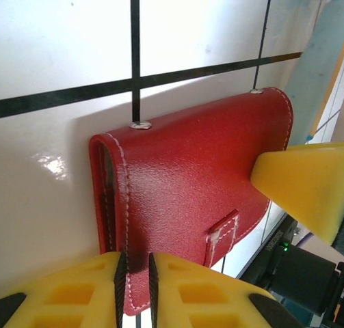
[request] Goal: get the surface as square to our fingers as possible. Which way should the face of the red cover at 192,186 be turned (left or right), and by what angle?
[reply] turn it left by 39°
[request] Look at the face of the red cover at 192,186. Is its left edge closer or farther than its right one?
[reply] closer
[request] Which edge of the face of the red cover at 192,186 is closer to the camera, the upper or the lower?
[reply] upper
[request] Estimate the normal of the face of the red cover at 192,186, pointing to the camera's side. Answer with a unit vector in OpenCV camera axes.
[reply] [0.72, 0.27, -0.64]
